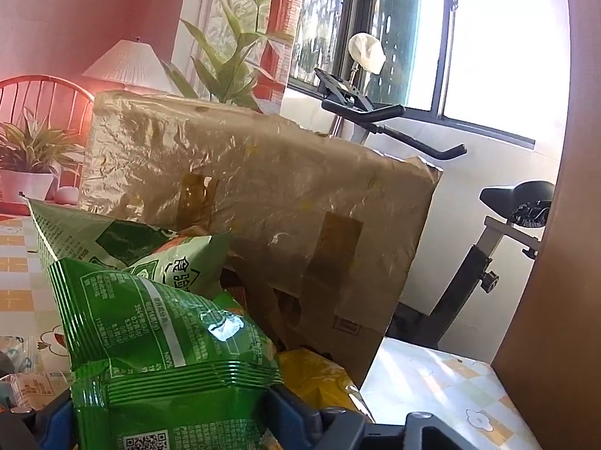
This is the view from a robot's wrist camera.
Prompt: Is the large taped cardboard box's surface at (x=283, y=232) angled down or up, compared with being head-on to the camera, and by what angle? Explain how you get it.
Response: Normal (right, down, forward): [-0.14, 0.09, -0.99]
Result: down by 6 degrees

